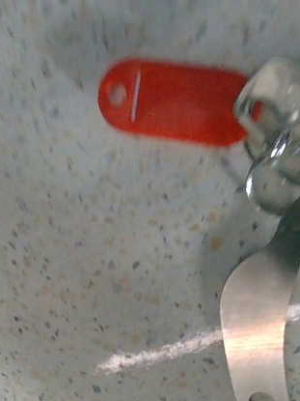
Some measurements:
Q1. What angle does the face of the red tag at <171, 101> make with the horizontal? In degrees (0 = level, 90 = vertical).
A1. 1 degree

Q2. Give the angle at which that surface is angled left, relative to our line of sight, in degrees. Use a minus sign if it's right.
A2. 12

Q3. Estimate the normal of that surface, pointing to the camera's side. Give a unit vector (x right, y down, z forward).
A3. (-0.26, 0.18, -0.95)

